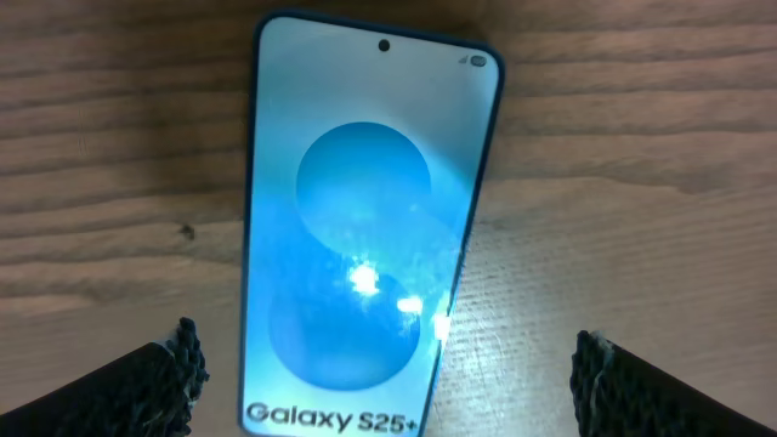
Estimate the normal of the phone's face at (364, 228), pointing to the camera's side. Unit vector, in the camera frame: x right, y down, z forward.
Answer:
x=0.05, y=0.31, z=-0.95
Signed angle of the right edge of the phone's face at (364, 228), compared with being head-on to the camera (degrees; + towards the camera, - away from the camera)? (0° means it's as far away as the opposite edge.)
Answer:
0
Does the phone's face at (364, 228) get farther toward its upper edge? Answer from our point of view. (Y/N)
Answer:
N
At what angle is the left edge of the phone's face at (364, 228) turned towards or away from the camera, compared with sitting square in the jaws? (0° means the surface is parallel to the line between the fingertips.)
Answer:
4 degrees towards
